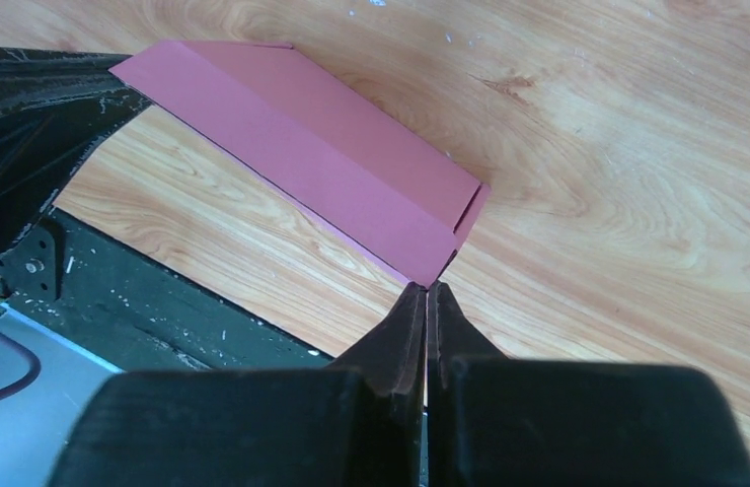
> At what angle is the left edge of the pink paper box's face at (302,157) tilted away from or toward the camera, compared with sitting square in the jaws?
17° toward the camera
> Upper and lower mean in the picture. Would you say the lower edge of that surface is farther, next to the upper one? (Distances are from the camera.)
No
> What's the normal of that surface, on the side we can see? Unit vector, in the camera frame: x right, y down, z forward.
[0.17, -0.41, -0.90]
